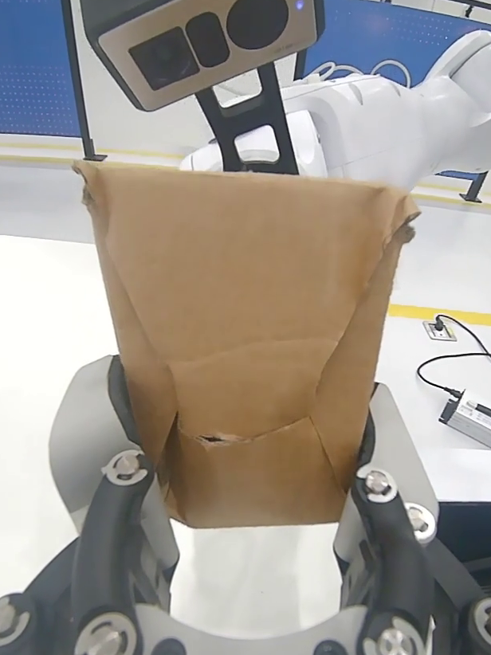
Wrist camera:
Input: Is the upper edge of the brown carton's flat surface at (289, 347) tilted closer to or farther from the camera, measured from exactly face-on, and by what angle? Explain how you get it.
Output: Normal (right, down, forward): x=-0.01, y=0.29, z=-0.96
Result: Closer by 20°
